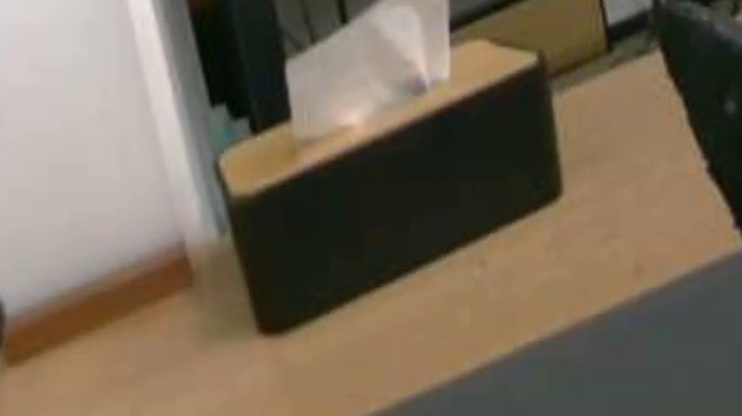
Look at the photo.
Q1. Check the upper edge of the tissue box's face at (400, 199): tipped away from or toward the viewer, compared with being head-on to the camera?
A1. Toward.

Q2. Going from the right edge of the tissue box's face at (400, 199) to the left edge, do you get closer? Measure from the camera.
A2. Yes.

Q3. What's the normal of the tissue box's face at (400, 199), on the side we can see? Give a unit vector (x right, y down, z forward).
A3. [0.30, 0.21, -0.93]

